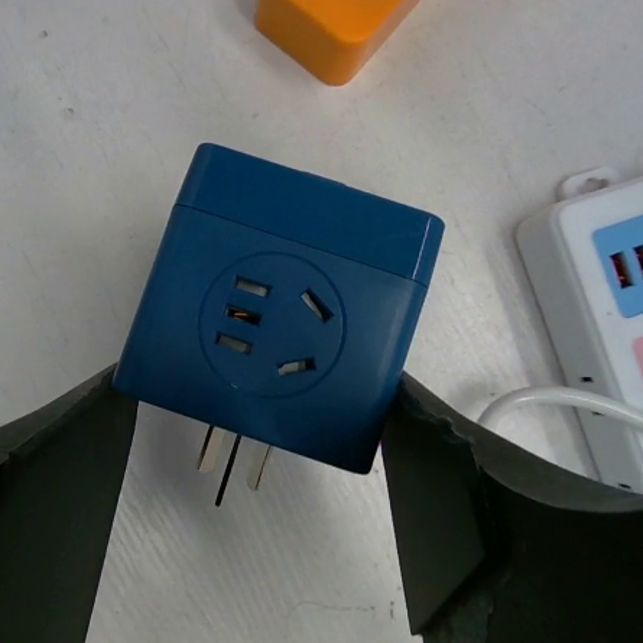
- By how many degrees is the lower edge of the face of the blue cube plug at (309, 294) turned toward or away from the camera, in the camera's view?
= 6° toward the camera.
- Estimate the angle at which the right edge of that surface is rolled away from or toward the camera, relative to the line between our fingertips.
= 1° toward the camera.
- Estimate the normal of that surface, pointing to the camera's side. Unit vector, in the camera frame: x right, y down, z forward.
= x=0.06, y=-0.05, z=-1.00
